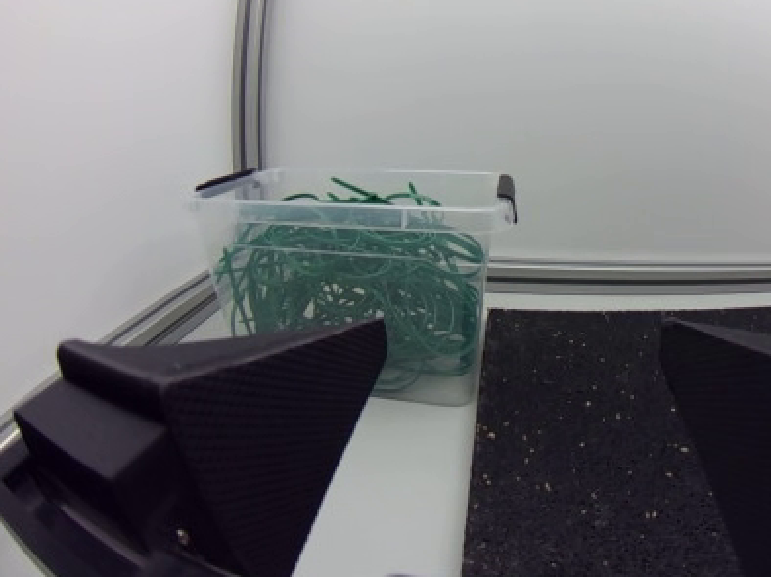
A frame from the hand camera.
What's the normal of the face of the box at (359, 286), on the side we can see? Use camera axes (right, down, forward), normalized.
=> (-0.26, 0.48, -0.84)
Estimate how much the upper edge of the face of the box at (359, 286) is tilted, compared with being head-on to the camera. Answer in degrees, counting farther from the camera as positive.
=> -30
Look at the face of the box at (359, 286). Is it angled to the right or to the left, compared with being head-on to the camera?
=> to the left
